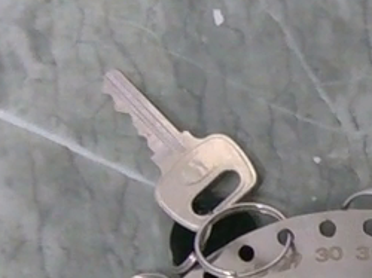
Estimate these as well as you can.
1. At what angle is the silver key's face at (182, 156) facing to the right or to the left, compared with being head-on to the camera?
32° to the left
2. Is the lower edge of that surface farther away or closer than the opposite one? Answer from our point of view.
closer
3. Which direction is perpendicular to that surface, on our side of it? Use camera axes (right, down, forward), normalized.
(-0.52, -0.14, -0.84)
